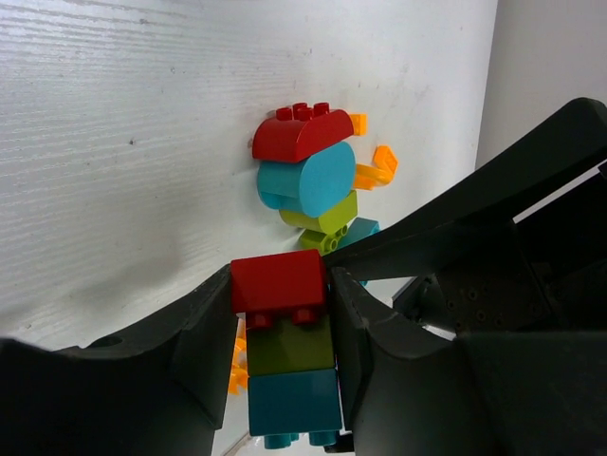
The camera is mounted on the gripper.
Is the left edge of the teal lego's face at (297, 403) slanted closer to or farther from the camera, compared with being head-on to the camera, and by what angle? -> Farther from the camera by 9 degrees
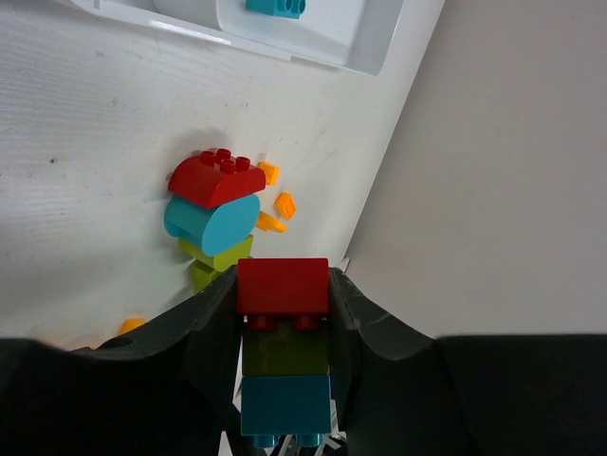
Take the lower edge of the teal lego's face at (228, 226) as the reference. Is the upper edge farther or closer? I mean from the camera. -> Closer
